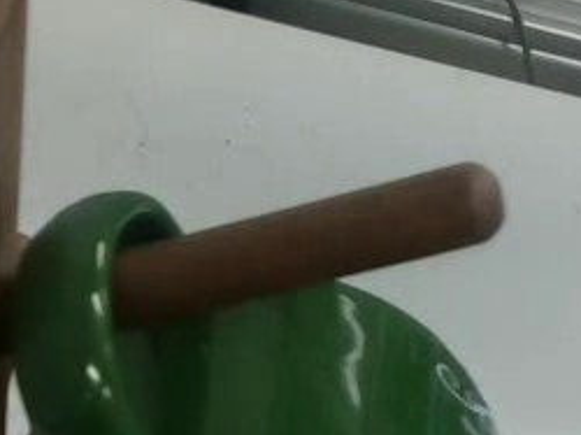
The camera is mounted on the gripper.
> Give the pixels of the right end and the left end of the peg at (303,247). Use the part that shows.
(502,197) and (112,296)
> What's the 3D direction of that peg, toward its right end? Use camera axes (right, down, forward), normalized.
[0.93, -0.23, -0.29]
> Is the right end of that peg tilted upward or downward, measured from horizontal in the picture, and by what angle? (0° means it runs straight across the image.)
Upward by 14 degrees
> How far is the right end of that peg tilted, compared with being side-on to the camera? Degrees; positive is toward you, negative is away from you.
17
